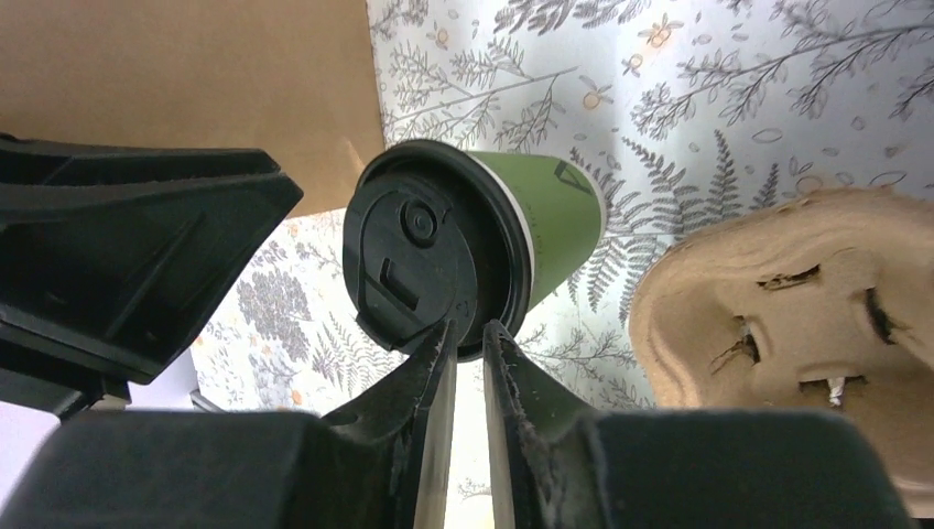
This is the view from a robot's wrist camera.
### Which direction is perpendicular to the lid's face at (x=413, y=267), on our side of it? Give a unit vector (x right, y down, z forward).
[-0.58, 0.28, -0.76]

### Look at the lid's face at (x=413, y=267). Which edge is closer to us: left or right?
right

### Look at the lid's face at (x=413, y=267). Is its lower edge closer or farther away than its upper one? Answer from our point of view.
farther away

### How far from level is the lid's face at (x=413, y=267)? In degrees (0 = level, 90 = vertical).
3°

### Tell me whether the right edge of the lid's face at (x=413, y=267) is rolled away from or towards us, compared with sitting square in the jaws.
towards

